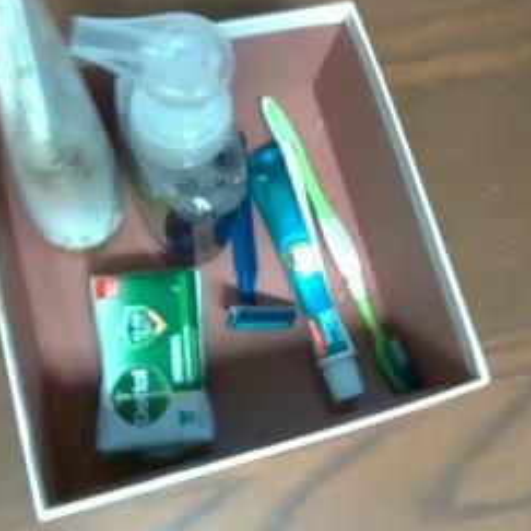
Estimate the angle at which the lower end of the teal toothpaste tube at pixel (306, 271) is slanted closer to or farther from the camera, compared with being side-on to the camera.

9 deg closer to the camera

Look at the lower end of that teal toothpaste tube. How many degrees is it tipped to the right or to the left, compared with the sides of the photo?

20 deg to the right

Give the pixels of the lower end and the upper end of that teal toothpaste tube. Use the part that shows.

(351, 399) and (261, 148)

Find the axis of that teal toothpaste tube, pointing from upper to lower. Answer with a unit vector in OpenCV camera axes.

[0.32, 0.93, -0.19]

